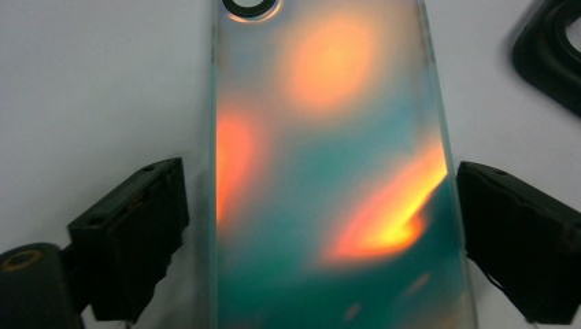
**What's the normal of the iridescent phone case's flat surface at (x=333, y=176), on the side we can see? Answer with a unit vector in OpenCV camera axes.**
x=0.00, y=-0.22, z=-0.98

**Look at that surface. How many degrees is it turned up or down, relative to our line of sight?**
11° up

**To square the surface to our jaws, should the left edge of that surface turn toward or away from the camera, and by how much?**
0°

